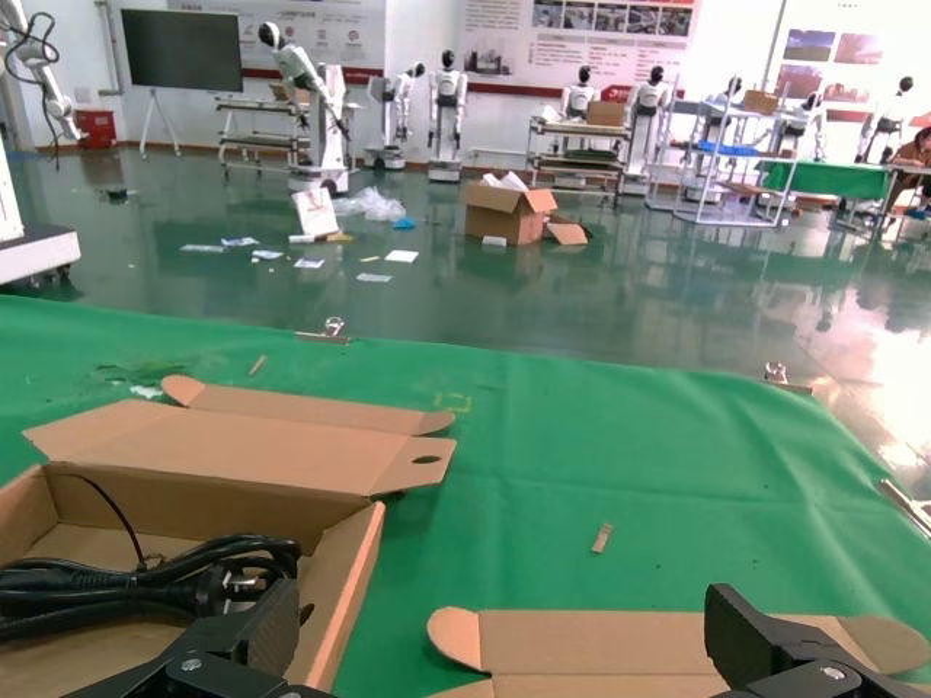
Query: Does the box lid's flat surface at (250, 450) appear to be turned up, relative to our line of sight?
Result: Yes
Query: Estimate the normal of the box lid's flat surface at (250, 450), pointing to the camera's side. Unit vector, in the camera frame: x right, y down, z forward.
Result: x=0.10, y=-0.99, z=-0.10
